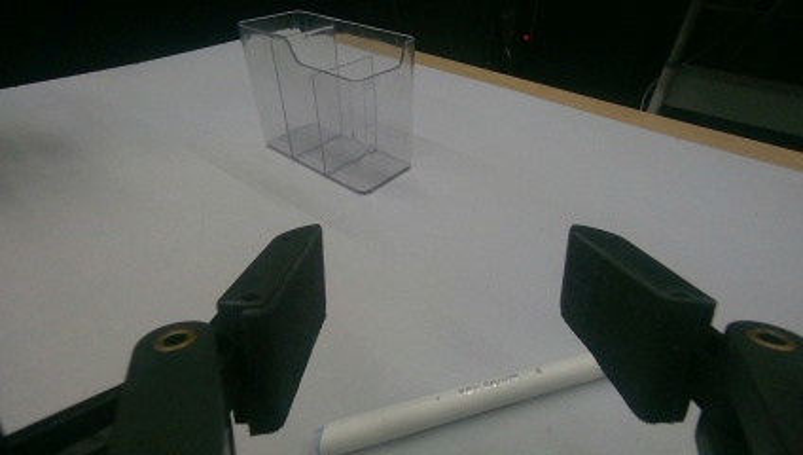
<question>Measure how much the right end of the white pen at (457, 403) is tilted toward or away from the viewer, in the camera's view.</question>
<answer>away by 17°</answer>
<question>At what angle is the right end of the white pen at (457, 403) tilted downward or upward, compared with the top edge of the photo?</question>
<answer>up by 15°</answer>
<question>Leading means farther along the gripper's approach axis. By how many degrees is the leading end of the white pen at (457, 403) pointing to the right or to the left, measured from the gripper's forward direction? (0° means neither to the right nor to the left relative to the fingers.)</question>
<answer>right by 75°</answer>
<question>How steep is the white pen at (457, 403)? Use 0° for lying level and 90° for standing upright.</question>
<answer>0°</answer>
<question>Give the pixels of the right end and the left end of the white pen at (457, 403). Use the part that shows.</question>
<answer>(598, 365) and (317, 441)</answer>
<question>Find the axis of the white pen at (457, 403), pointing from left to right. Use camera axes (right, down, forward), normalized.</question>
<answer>(0.96, -0.15, 0.23)</answer>
